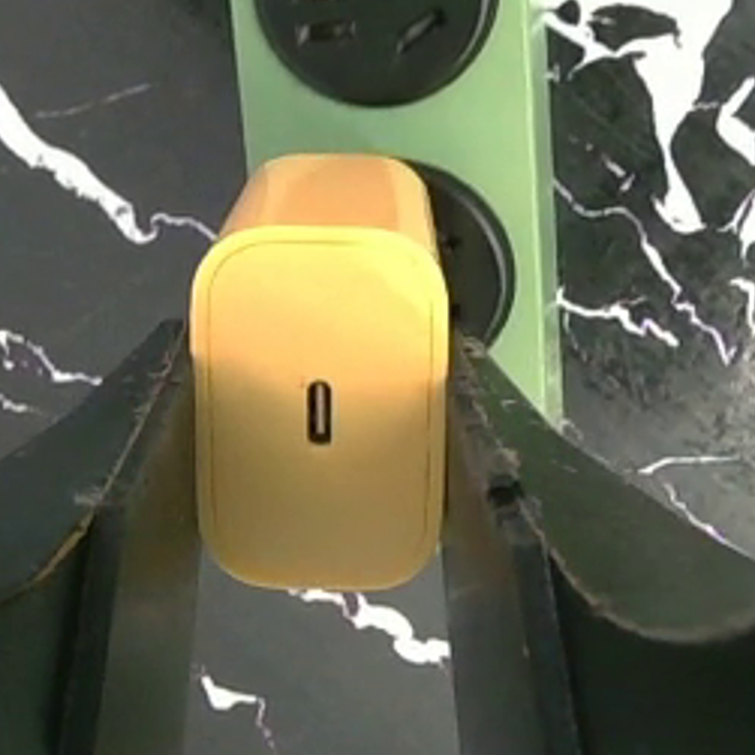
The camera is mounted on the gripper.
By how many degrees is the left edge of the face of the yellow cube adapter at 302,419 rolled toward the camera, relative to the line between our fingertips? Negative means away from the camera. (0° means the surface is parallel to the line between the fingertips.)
-2
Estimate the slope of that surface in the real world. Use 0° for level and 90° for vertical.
10°
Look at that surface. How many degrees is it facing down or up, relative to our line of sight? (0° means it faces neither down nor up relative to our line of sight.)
down by 27°
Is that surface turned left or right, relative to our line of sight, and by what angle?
left by 5°
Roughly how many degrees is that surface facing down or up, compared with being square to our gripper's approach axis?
up by 33°
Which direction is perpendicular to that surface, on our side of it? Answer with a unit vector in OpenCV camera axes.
(-0.02, 0.42, -0.91)
